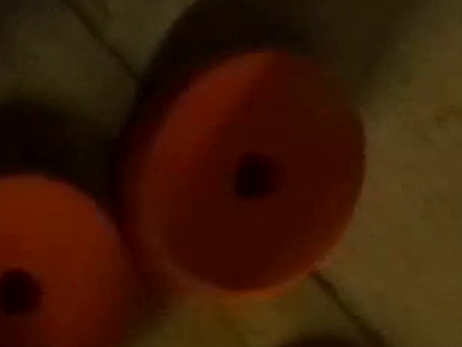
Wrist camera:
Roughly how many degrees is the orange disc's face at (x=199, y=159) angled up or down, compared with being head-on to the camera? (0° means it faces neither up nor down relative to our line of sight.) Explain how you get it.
Normal (right, down, forward): (0.44, 0.00, -0.90)
Result: 1° up
